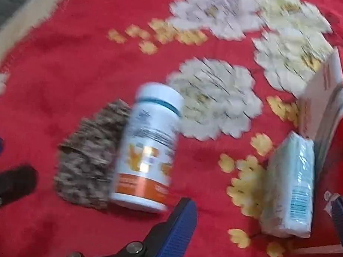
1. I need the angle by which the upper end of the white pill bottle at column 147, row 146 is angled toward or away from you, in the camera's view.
23° away.
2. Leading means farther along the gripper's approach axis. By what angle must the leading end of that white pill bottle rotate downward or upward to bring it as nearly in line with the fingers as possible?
Turn it 49° down.
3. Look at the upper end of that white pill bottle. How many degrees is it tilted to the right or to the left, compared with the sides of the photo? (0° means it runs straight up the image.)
10° right.
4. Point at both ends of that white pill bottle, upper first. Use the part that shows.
column 161, row 83 and column 138, row 210
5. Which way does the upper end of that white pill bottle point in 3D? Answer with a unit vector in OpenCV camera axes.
[0.15, -0.88, 0.45]
